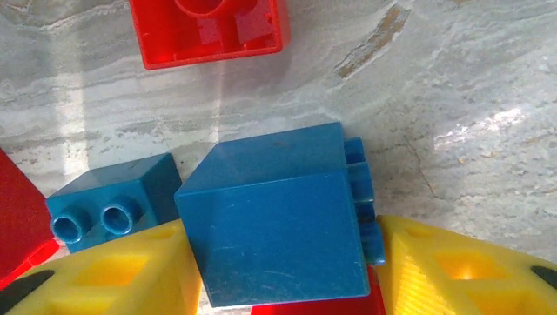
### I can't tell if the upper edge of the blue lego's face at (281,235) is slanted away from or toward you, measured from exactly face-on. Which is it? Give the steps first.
Normal (right, down, forward): x=-0.12, y=0.38, z=-0.92
Result: toward

